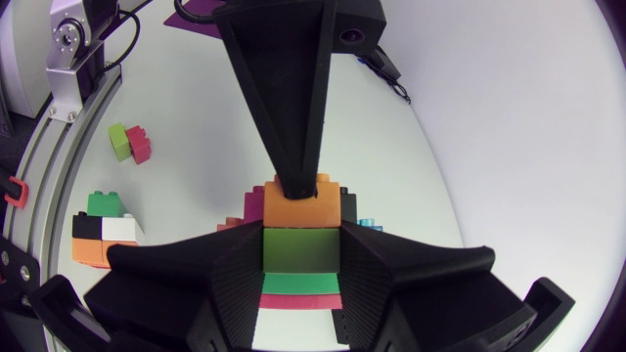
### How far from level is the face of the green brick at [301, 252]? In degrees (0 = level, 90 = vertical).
39 deg

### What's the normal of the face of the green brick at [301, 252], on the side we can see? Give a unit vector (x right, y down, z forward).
[0.03, -0.10, -0.99]

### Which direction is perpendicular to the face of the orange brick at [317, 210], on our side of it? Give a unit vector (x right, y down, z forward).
[0.02, -0.26, -0.97]

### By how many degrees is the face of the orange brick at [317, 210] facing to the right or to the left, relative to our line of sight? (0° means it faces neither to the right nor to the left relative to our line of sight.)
3 deg right

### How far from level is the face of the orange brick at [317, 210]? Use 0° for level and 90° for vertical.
35 deg

